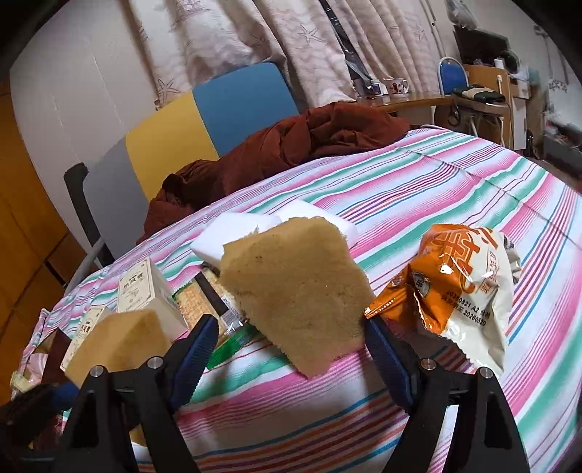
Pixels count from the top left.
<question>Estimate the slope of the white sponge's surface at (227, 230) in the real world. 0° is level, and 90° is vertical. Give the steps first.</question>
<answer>Normal (right, down, forward): x=-0.34, y=-0.74, z=-0.58
Up: x=-0.33, y=-0.77, z=-0.55
Result: 2°</answer>
